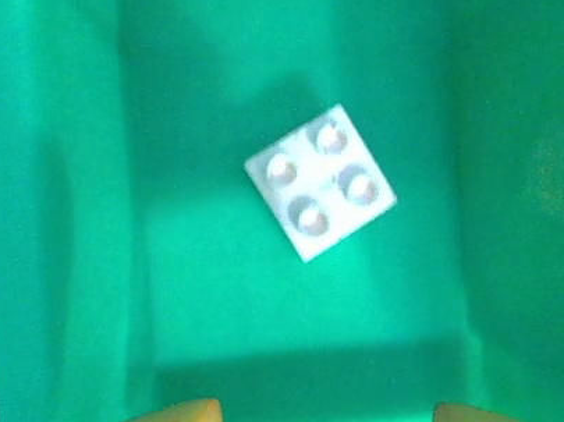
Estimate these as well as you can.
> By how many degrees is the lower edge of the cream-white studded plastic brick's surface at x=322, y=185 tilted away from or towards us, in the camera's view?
0 degrees.
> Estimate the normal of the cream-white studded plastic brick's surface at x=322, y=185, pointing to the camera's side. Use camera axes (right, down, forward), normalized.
[0.04, 0.04, -1.00]
